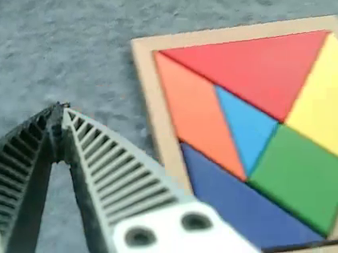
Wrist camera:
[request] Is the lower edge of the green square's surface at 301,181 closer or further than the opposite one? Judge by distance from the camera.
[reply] Closer.
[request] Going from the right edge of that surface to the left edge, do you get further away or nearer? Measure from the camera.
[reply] Nearer.
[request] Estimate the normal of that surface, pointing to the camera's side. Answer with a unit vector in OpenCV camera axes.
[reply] x=0.21, y=-0.35, z=-0.91
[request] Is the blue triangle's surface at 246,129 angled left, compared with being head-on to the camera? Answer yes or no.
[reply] No.
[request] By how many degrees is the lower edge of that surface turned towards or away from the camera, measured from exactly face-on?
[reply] 23 deg towards.
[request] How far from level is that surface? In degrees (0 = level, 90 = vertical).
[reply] 1 deg.
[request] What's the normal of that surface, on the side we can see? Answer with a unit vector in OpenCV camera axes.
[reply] x=0.19, y=-0.36, z=-0.91
